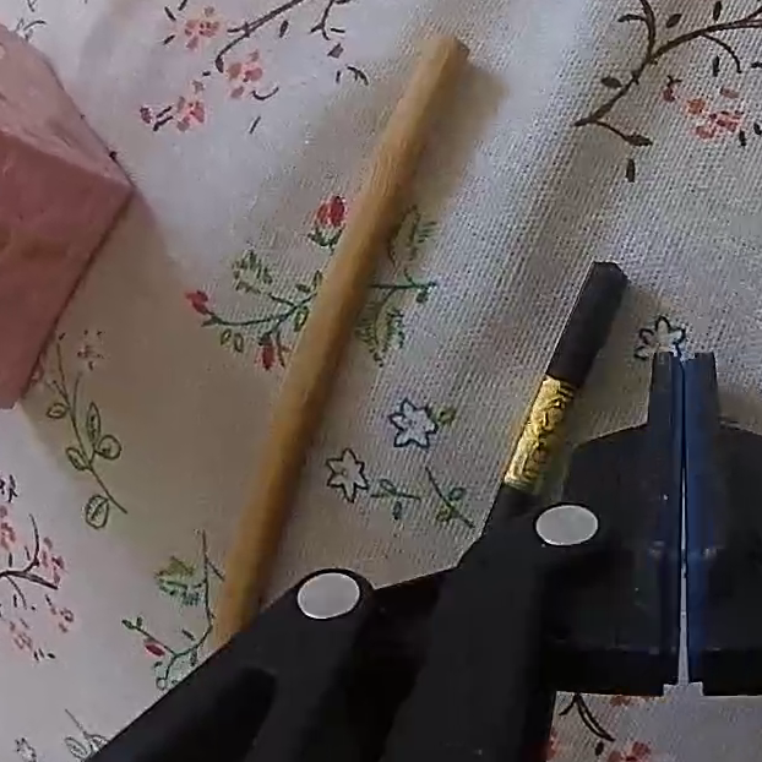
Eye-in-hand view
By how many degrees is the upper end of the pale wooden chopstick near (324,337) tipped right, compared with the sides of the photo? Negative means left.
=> 20
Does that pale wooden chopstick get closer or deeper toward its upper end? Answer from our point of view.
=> closer
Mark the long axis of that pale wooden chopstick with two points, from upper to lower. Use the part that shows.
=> (453,37) and (232,646)
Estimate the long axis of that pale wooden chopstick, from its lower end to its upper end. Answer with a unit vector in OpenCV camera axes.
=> x=0.36, y=-0.92, z=-0.17
